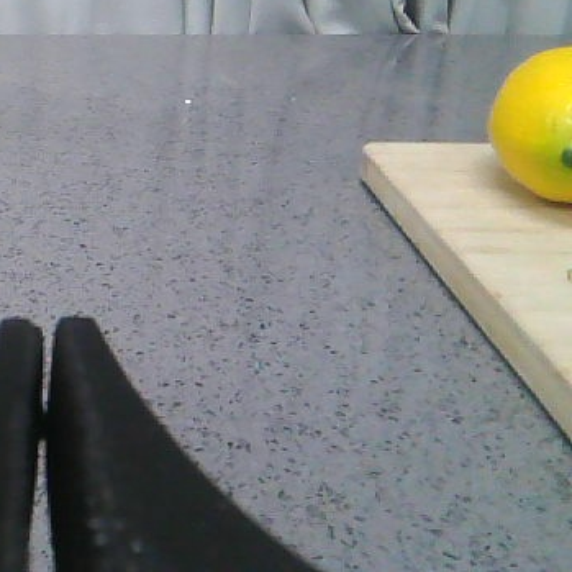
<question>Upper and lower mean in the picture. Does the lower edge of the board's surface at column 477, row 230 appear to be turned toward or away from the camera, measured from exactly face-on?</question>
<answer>Toward</answer>
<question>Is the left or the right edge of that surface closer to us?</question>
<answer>Left</answer>
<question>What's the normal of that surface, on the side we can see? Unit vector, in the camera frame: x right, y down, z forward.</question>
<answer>(0.10, -0.86, -0.50)</answer>
